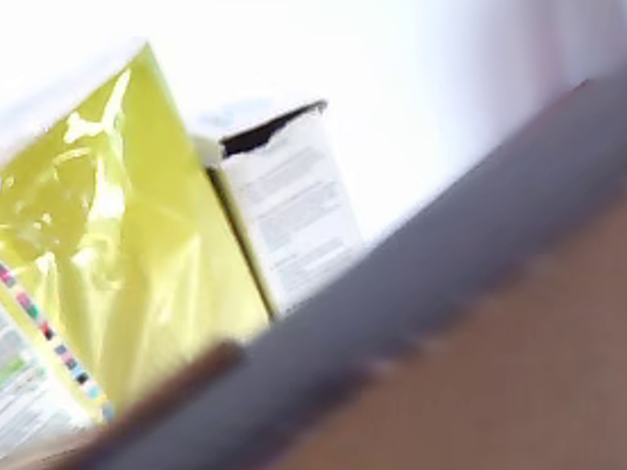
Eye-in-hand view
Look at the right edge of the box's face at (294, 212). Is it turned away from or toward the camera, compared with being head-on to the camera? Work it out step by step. Normal (right, down, forward): [0.59, 0.13, -0.80]
Result: Away
